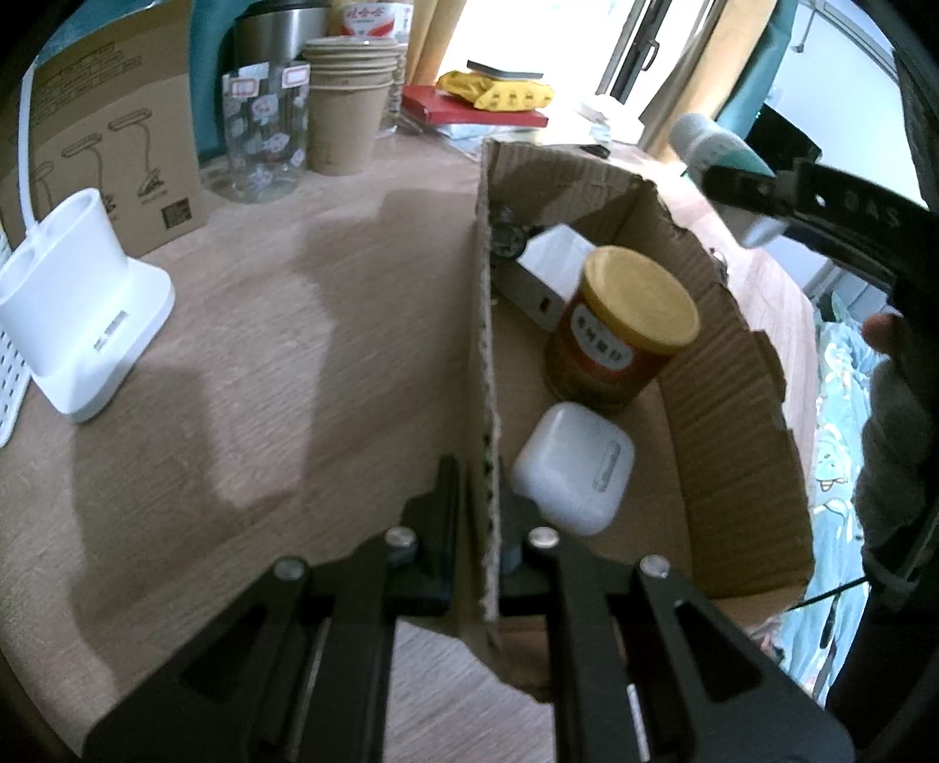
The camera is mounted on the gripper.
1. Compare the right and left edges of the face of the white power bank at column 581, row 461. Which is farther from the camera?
The right edge.
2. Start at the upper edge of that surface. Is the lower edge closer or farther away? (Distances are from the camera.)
Closer.
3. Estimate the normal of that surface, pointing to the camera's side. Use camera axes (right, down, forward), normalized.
[0.16, -0.60, -0.79]
